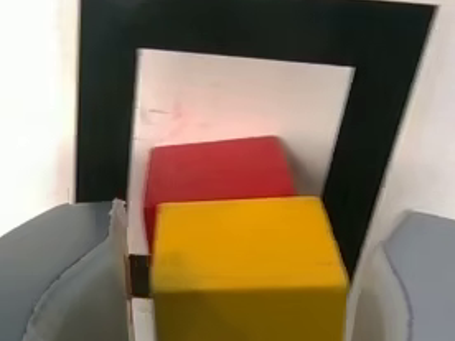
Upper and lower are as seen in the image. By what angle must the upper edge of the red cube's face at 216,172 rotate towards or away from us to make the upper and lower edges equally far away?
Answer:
turn it 62 degrees towards us
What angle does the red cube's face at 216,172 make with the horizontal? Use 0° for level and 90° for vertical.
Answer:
87 degrees
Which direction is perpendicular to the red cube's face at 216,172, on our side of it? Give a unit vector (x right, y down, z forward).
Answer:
x=-0.05, y=-0.89, z=-0.46
